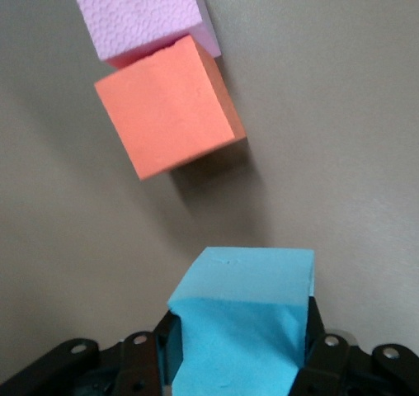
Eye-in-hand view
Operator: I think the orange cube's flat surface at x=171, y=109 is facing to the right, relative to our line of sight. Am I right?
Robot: No.
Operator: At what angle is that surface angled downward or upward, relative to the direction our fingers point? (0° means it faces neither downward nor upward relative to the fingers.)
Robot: 6 deg down.
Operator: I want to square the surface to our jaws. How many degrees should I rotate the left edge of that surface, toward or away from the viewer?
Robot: Turn it 3 deg toward the viewer.
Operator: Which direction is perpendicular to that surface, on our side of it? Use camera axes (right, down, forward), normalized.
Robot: x=-0.22, y=0.19, z=-0.96
